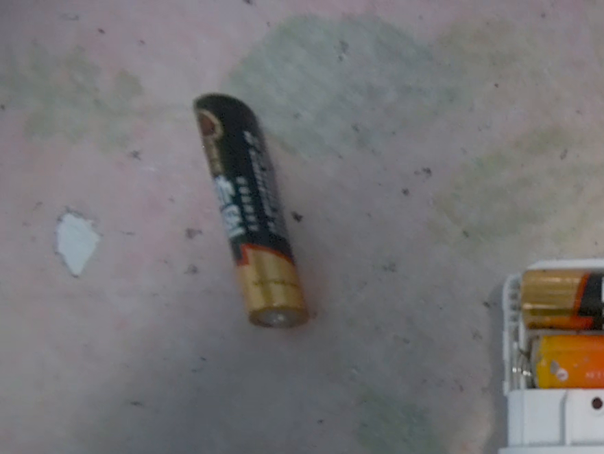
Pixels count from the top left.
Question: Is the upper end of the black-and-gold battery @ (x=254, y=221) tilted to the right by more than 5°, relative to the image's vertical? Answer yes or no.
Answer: No

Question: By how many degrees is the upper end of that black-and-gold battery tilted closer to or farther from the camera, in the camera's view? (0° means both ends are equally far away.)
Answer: 32° farther

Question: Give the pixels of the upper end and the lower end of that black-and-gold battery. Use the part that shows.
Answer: (x=223, y=94) and (x=279, y=328)

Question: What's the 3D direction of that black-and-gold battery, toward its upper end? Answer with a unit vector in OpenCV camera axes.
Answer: (-0.10, -0.85, 0.51)

